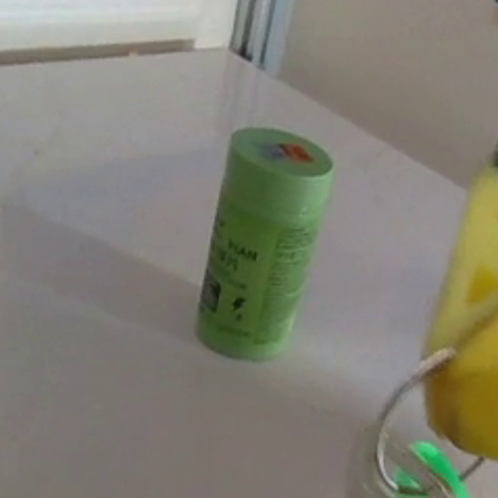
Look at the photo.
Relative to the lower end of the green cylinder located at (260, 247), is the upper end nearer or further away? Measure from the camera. Nearer
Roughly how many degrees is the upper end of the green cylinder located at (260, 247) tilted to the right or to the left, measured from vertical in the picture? 10 degrees right
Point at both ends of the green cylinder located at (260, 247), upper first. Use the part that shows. (281, 131) and (239, 358)
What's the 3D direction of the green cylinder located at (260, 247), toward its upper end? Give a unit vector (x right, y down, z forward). [0.17, -0.87, -0.46]
